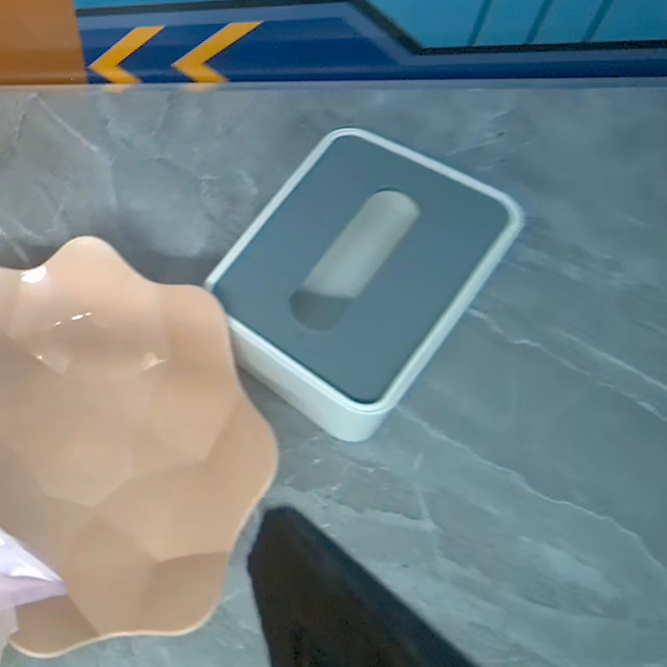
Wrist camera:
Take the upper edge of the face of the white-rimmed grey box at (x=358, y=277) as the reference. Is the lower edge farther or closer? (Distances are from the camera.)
closer

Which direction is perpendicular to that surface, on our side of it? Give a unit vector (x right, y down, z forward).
[0.15, -0.40, -0.90]

